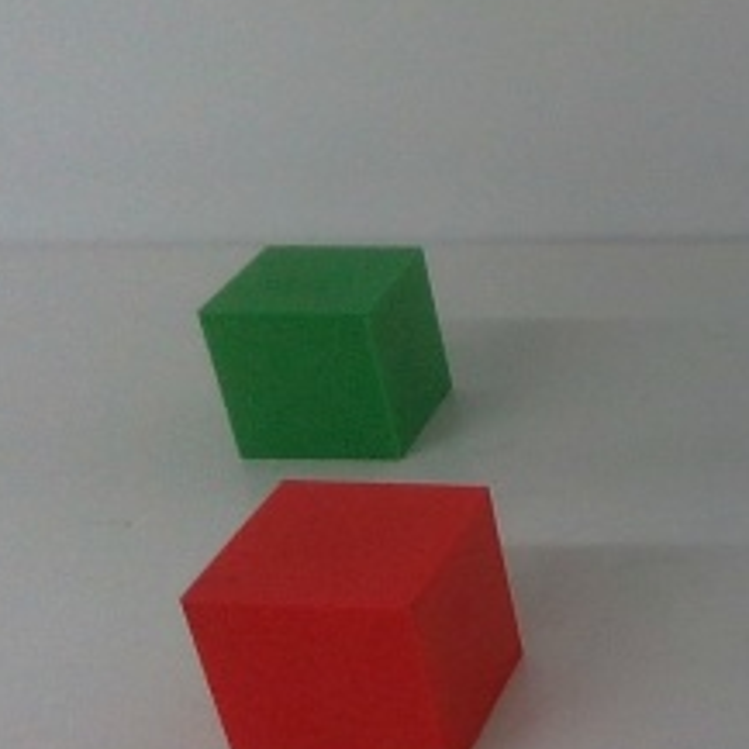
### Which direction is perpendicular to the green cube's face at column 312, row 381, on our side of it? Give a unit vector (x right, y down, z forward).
[-0.30, 0.49, -0.82]

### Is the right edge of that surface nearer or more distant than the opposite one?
Nearer

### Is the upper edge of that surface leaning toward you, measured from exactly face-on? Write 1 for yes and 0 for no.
1

